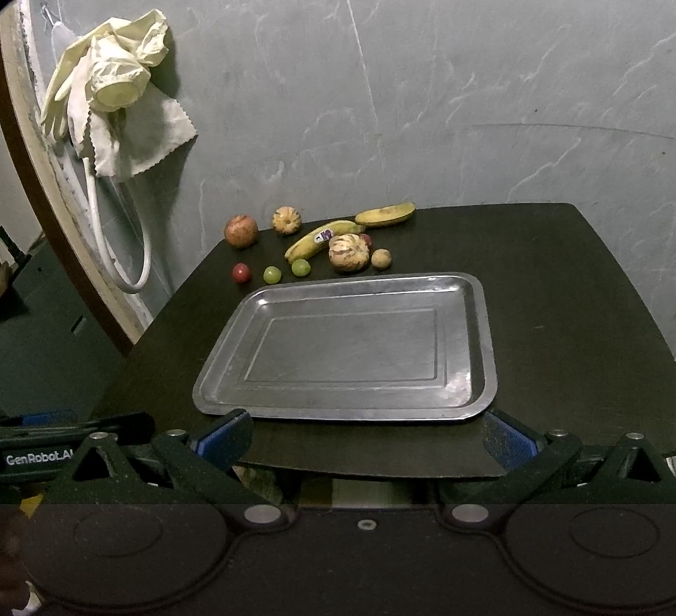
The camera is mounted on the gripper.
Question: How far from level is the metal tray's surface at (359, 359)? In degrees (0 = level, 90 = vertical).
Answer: 3°.

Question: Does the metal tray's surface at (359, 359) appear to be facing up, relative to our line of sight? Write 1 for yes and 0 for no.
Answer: 1

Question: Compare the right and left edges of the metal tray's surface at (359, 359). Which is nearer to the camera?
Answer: Right.

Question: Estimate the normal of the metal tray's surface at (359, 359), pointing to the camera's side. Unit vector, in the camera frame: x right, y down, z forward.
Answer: x=-0.25, y=-0.77, z=-0.59

